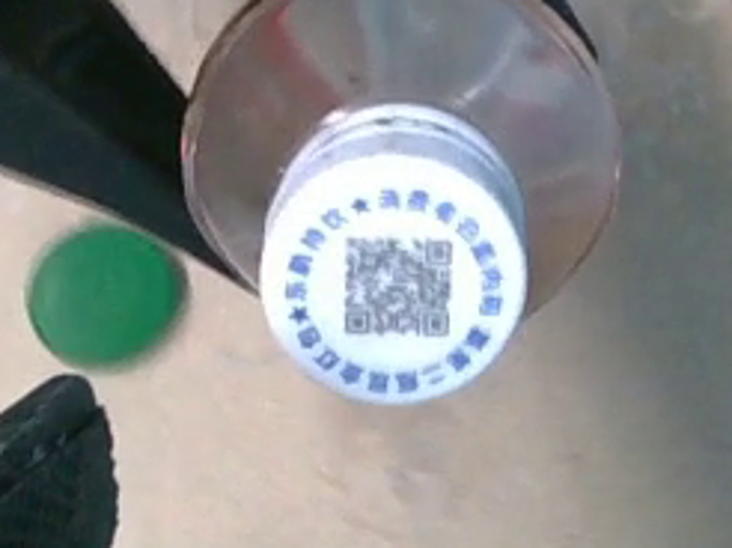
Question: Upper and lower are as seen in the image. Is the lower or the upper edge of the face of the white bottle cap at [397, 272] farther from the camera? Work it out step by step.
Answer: Normal (right, down, forward): [-0.01, 0.34, -0.94]
Result: Lower.

